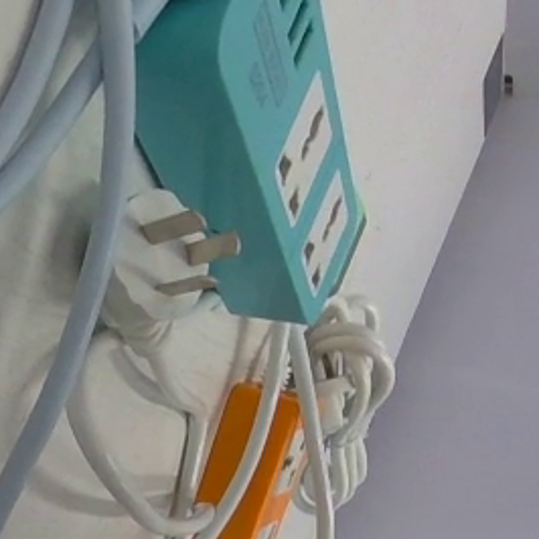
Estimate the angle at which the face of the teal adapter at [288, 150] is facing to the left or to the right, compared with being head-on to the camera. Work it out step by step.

Normal (right, down, forward): x=0.93, y=0.19, z=-0.31
Result: To the right by 71 degrees

